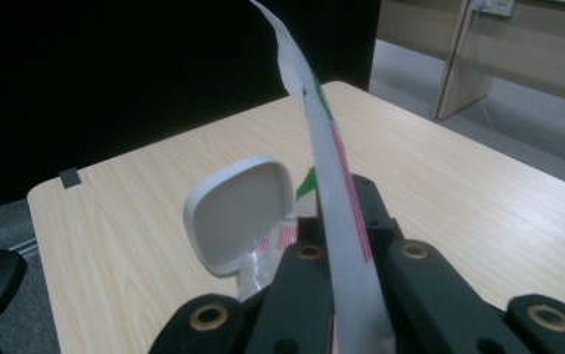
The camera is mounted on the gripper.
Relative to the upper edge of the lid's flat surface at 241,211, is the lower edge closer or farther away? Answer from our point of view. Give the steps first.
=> Normal (right, down, forward): x=0.64, y=0.48, z=-0.60
Result: Farther away
